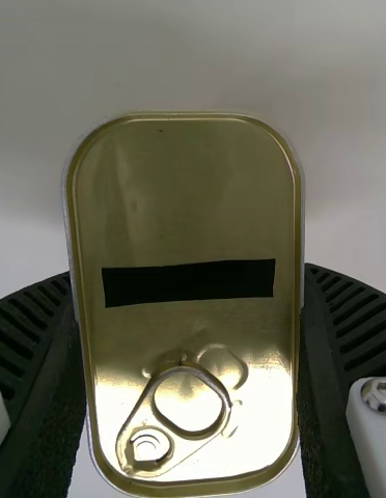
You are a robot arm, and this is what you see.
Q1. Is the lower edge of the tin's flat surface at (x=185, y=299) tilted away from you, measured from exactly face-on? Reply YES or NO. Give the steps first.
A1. Normal (right, down, forward): [0.04, 0.10, -0.99]
Result: YES

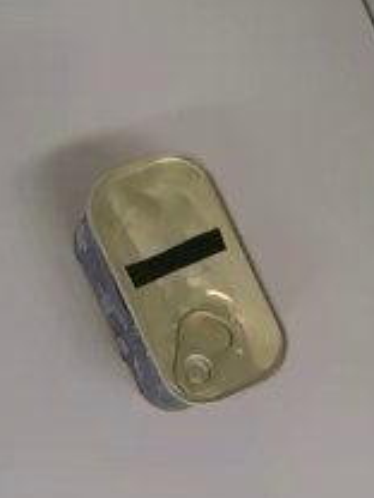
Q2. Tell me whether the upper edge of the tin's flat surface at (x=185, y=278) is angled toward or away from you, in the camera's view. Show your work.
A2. Normal (right, down, forward): [0.26, -0.25, -0.93]
Result: Away.

